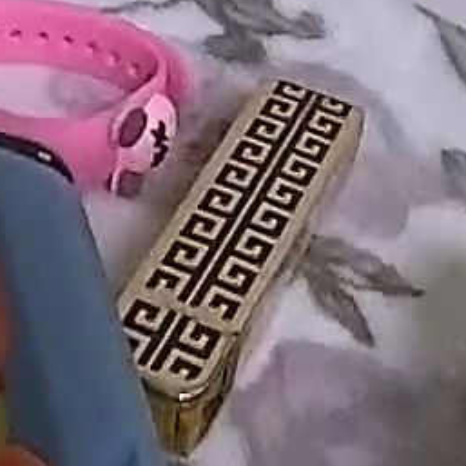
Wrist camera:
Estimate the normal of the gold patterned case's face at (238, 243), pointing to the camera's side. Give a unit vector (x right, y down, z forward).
[0.12, -0.69, -0.71]
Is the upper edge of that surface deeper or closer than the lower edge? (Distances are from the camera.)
deeper
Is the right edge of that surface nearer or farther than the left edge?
farther
